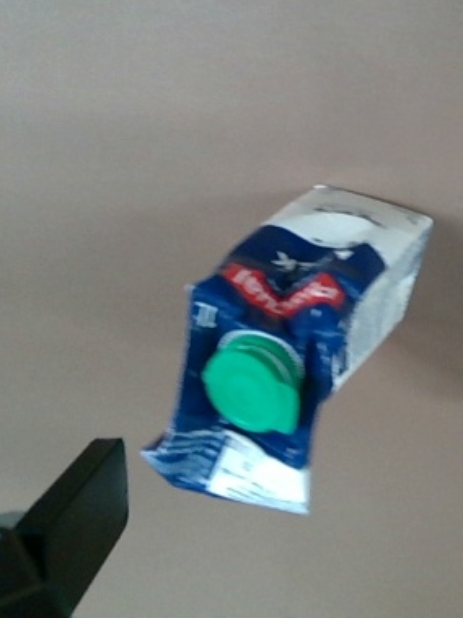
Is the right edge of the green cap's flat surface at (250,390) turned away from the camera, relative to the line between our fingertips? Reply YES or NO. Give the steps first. Normal (right, down, forward): [-0.53, 0.40, -0.74]
Line between the fingertips: [0.98, 0.00, -0.19]
Result: NO
